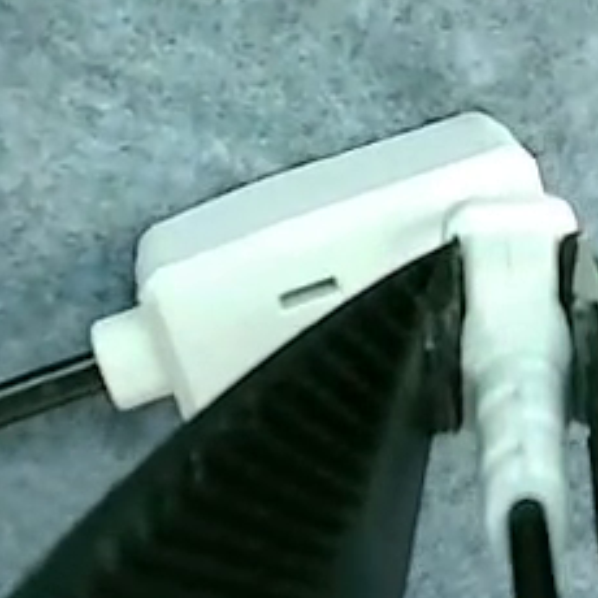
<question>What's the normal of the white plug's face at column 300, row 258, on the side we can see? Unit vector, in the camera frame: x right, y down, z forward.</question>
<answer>(0.03, 0.34, -0.94)</answer>
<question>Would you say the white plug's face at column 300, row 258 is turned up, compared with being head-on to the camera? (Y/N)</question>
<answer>N</answer>
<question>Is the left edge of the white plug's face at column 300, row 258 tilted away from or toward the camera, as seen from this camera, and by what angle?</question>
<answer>toward the camera by 2 degrees</answer>
